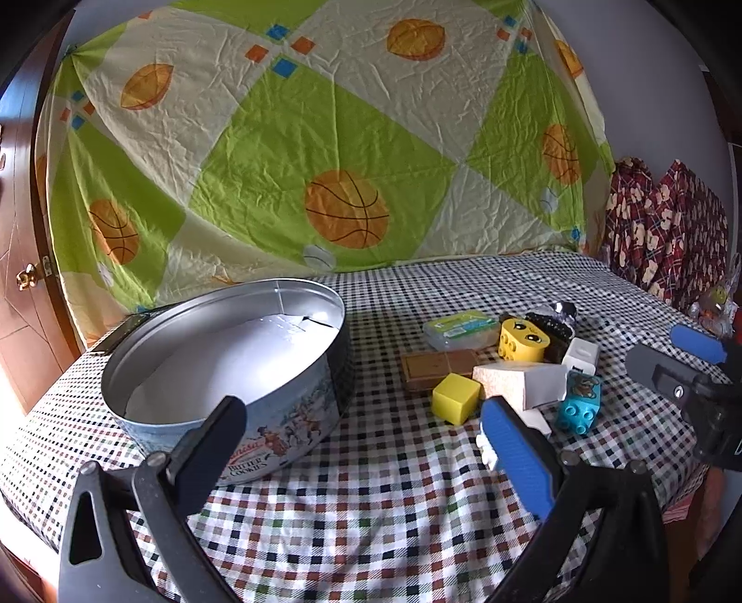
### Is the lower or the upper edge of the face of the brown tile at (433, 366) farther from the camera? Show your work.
Normal (right, down, forward): [-0.10, -0.92, -0.37]
Result: Upper

